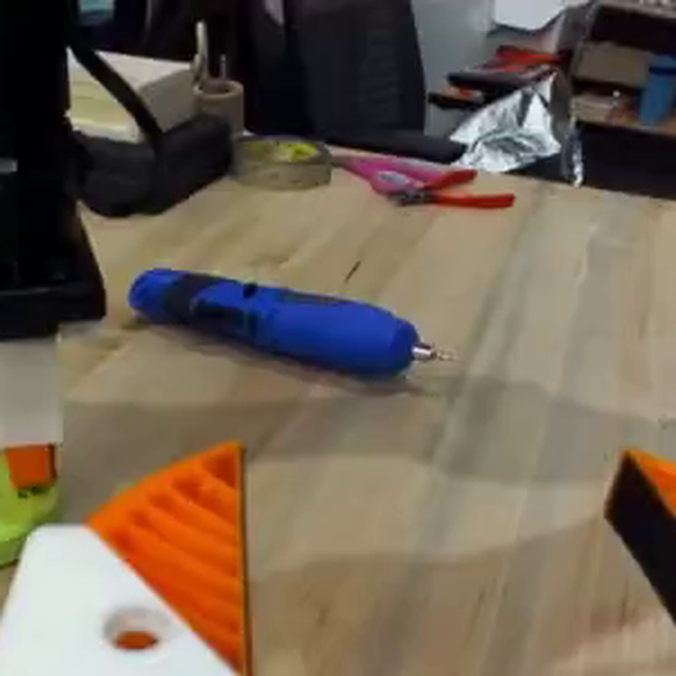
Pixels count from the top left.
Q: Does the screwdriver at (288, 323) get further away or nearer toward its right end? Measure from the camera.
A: nearer
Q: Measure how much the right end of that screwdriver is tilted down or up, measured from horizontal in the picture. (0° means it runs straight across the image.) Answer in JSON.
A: {"direction": "down", "degrees": 13}
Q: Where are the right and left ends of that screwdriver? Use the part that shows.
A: (448, 361) and (131, 286)
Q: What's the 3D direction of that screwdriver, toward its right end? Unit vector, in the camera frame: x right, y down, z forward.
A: (0.93, 0.23, -0.27)
